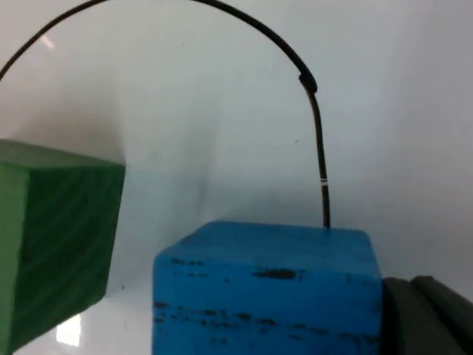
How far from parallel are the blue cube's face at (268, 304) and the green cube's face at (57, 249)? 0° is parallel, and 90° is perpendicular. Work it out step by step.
Normal (right, down, forward): [-0.21, 0.01, -0.98]
Other normal: [0.95, 0.17, -0.25]
Result: 88 deg

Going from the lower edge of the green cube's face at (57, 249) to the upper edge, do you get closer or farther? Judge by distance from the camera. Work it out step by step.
Normal (right, down, forward): [0.95, 0.17, -0.25]
Result: closer

